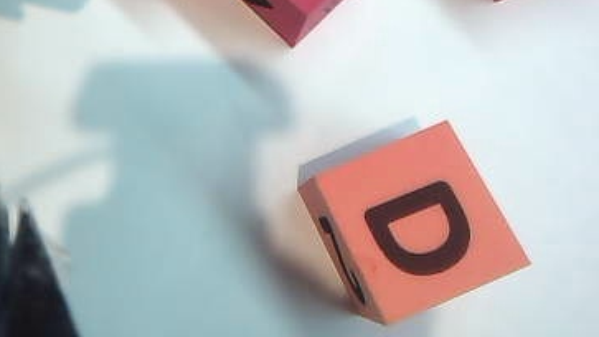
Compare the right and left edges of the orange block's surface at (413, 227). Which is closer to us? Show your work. Normal (right, down, forward): (0.11, -0.09, -0.99)
Result: Left
